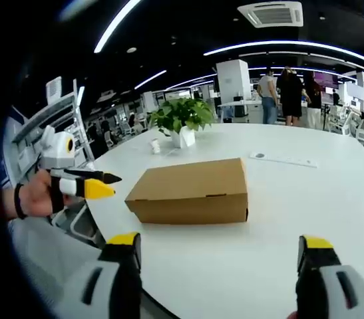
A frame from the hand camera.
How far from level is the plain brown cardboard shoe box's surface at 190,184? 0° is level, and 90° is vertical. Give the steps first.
Normal (right, down, forward): x=-0.26, y=-0.88, z=-0.39
Up: x=-0.26, y=-0.89, z=-0.38
Result: 0 degrees
